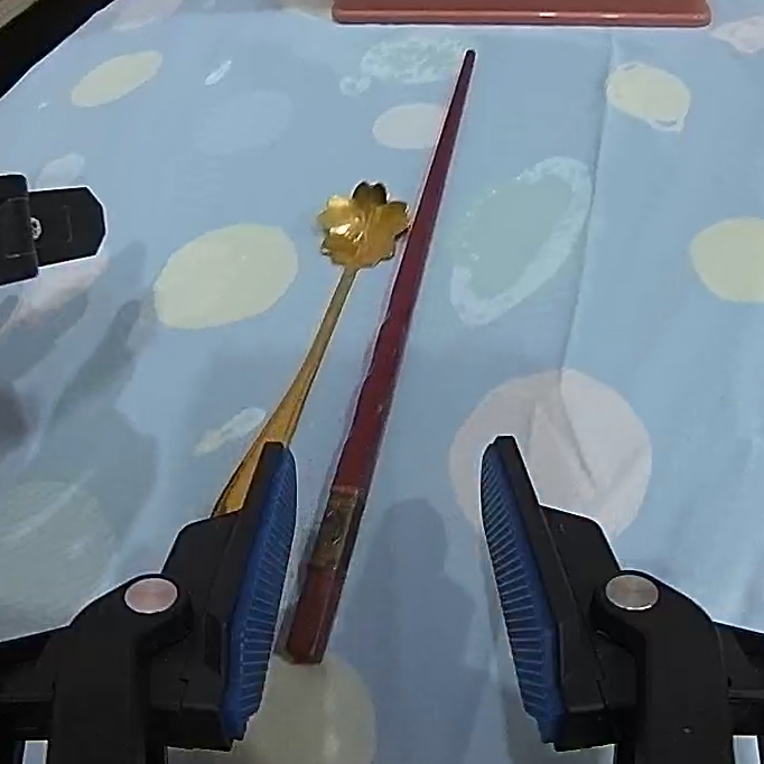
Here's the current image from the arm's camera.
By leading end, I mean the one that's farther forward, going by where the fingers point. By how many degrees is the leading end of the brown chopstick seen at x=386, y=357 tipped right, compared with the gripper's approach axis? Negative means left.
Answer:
15
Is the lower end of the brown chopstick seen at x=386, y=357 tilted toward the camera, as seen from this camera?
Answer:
yes
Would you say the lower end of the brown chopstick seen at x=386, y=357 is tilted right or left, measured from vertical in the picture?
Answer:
left
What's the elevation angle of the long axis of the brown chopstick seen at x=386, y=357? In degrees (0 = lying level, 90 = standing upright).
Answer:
1 degree
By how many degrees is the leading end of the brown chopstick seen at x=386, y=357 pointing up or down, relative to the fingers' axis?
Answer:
33 degrees up
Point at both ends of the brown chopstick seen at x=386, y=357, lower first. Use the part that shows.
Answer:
x=299, y=662 and x=471, y=50
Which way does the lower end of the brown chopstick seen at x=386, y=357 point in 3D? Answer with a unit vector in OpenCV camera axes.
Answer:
x=-0.22, y=0.80, z=-0.56
